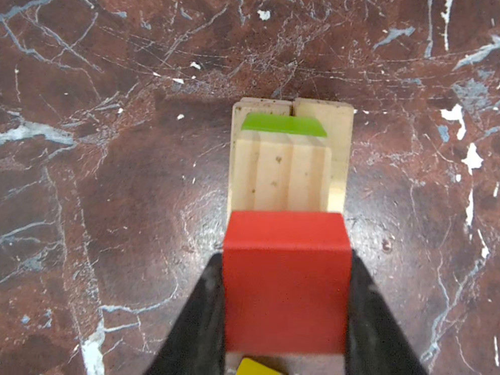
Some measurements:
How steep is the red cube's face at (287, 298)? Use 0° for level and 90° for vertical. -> 5°
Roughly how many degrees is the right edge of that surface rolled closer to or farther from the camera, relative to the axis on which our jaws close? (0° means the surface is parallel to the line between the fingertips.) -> Closer by 1°
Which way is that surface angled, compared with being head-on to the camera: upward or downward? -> Down
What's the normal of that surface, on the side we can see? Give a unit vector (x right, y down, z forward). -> x=-0.09, y=0.44, z=-0.90
